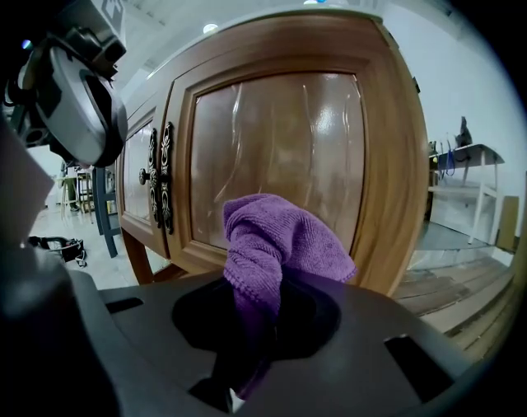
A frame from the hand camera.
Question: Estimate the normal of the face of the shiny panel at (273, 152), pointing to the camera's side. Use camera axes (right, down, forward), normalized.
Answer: (-0.30, 0.17, -0.94)

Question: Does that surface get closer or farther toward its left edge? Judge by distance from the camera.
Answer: Farther

